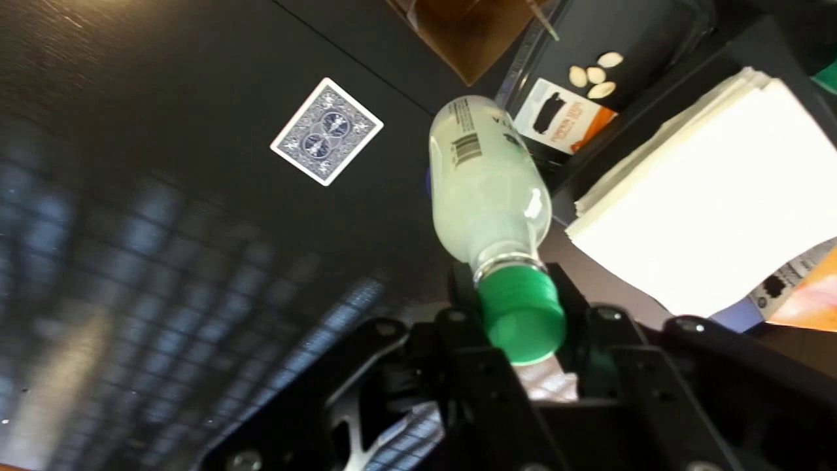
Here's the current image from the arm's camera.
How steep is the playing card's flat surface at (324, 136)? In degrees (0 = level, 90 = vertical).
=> 0°
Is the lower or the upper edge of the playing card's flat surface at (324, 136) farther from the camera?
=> the lower edge
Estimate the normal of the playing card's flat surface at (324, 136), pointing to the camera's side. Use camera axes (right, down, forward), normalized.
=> (0.02, 0.62, -0.79)
